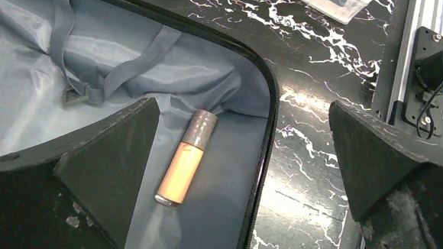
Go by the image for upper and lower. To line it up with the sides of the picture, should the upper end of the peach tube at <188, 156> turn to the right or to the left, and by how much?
Turn it 26 deg left.
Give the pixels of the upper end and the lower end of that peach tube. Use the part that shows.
<209, 112> and <165, 204>
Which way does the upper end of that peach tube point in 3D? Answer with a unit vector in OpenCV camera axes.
x=0.40, y=-0.89, z=0.21
